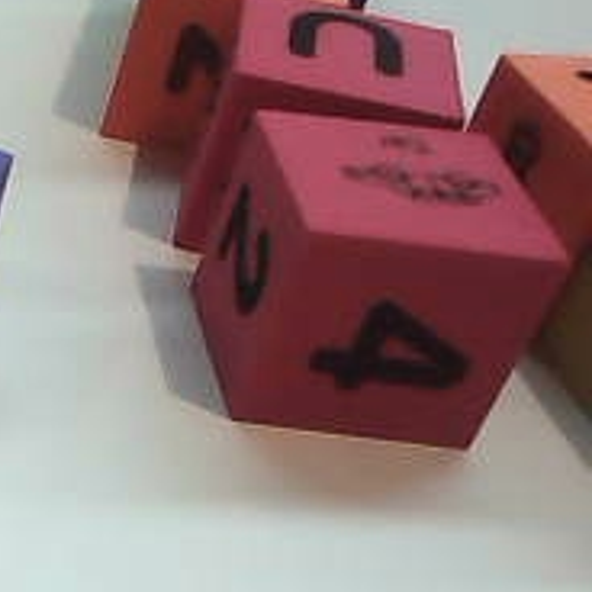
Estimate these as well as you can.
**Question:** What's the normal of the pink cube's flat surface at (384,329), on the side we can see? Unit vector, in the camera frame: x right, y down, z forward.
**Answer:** x=0.21, y=0.57, z=-0.79

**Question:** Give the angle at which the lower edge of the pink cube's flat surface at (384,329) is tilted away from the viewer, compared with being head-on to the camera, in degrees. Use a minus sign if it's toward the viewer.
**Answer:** 37

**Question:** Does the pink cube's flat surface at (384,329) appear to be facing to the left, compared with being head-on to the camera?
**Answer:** No

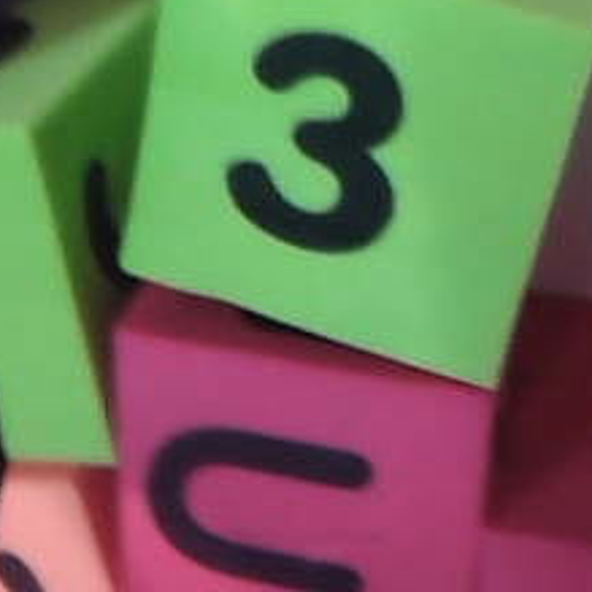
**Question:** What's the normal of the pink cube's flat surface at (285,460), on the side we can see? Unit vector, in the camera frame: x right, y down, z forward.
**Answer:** x=-0.29, y=0.58, z=-0.76

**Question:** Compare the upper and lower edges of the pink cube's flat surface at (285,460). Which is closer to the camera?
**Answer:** Upper

